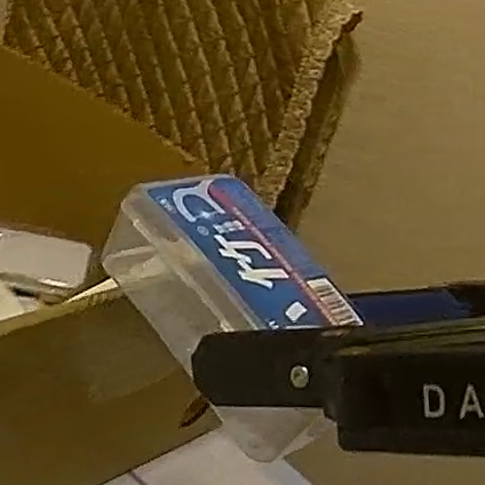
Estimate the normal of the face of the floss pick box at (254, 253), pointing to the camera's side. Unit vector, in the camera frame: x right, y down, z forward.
(0.47, -0.73, -0.49)

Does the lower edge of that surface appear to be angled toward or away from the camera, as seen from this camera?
Toward.

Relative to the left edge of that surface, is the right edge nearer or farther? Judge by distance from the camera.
Farther.

